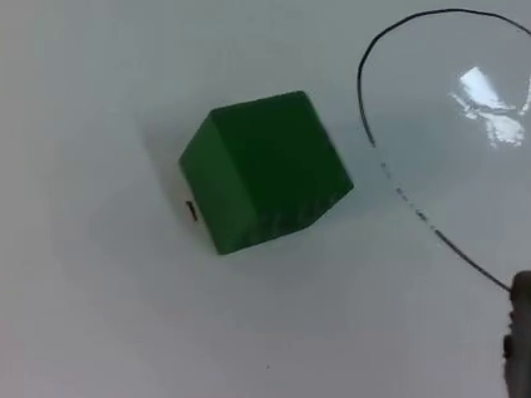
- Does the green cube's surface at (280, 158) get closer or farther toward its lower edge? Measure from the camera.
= closer
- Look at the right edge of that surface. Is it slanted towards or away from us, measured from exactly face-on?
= away
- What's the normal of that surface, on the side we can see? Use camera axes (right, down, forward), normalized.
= x=0.34, y=-0.39, z=-0.86
